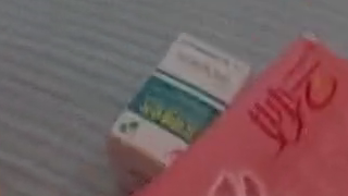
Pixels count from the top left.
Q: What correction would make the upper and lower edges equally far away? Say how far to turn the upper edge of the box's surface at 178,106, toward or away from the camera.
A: Turn it toward the camera by 38°
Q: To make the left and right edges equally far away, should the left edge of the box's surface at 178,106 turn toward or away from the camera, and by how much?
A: Turn it toward the camera by 3°
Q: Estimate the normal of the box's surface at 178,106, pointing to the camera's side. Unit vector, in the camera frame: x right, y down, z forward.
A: (-0.05, -0.63, -0.78)
